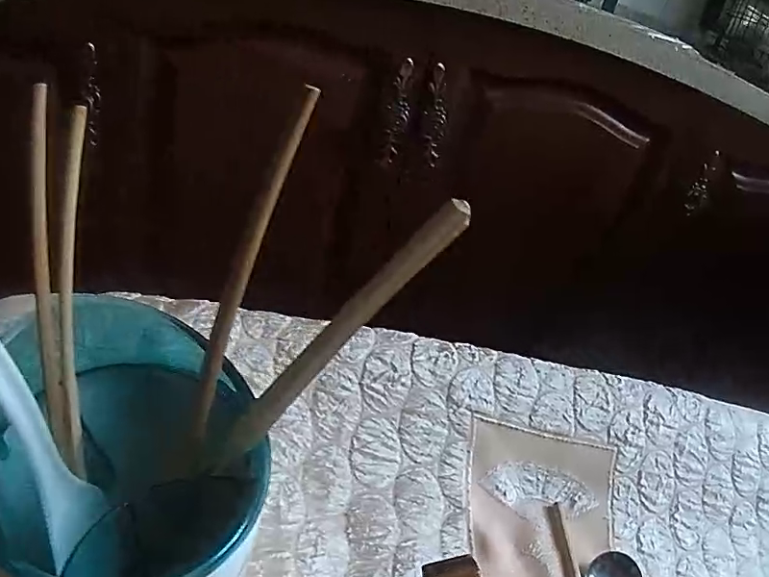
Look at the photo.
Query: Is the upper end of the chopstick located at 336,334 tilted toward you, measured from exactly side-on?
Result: yes
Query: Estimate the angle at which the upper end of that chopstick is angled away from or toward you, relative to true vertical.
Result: 4° away
